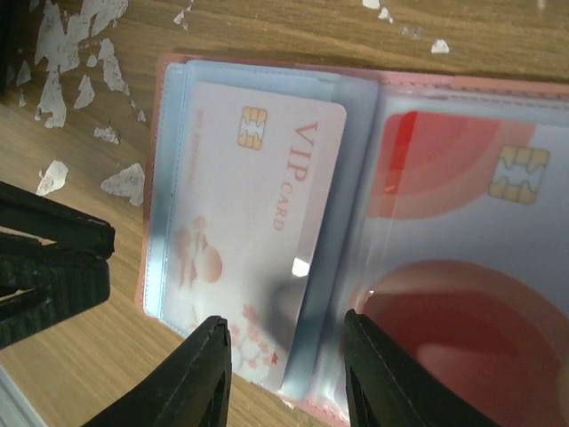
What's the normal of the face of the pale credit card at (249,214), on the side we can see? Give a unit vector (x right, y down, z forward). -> x=-0.51, y=0.11, z=-0.85
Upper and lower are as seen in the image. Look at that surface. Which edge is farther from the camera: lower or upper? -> The lower edge.
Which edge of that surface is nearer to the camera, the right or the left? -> The right edge.
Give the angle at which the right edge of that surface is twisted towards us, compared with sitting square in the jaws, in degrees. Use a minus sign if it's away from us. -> 30
